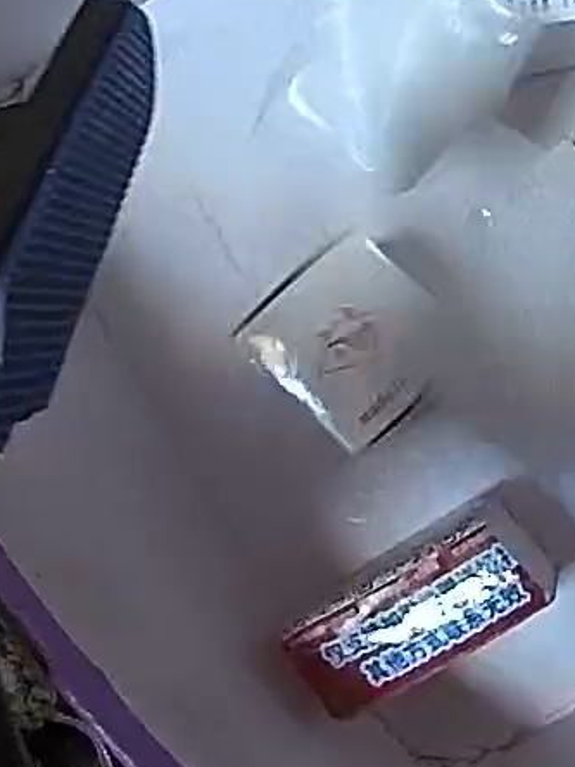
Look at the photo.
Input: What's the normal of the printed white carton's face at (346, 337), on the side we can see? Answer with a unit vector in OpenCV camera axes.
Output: (-0.30, 0.00, -0.95)
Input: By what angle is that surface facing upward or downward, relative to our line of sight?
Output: 2 deg upward
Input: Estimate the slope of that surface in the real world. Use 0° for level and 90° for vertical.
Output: 4 deg
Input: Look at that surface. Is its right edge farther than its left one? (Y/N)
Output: N
